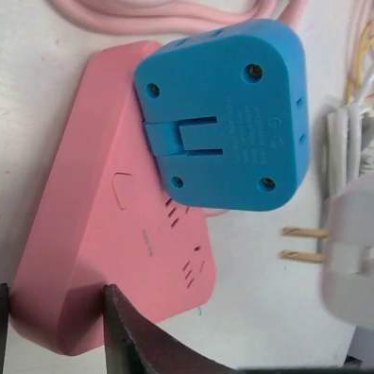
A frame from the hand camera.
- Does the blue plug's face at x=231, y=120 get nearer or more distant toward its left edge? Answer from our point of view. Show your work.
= Normal (right, down, forward): [-0.44, 0.55, -0.71]
Result: more distant
